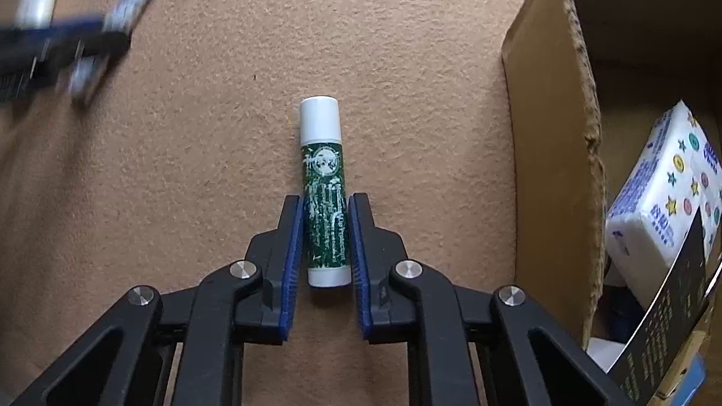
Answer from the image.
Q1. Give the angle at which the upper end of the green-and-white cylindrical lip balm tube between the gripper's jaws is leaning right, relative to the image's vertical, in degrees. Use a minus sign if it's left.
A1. -4

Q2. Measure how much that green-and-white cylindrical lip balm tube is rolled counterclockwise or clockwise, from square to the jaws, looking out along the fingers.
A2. 5 deg counterclockwise.

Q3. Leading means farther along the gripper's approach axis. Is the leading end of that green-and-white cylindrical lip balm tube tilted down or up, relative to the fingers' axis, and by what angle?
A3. 55 deg up.

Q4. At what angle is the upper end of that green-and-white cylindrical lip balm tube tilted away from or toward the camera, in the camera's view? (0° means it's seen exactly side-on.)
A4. 8 deg away.

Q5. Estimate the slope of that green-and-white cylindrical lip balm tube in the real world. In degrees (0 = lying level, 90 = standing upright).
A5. 2 deg.

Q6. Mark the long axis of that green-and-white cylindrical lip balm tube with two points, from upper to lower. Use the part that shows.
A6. (317, 96) and (331, 287)

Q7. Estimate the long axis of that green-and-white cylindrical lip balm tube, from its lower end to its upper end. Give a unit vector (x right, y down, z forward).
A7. x=-0.09, y=-0.99, z=0.09

